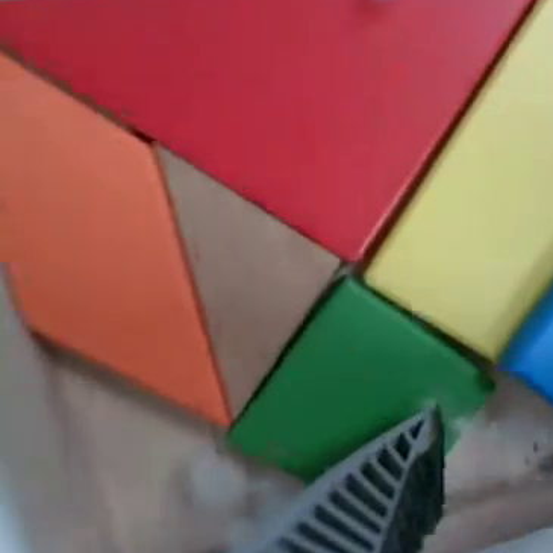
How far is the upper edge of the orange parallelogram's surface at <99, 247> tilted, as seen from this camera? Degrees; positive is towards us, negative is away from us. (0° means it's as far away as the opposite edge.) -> 4
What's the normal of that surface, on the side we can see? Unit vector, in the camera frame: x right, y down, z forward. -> (-0.02, 0.10, -0.99)
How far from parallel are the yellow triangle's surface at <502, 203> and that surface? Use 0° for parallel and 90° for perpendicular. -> 1°
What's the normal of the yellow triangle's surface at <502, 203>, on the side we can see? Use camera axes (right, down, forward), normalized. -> (-0.02, 0.08, -1.00)
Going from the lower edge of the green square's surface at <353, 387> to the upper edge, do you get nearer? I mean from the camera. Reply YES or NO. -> YES
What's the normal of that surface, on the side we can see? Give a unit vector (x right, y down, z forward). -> (-0.04, 0.10, -0.99)
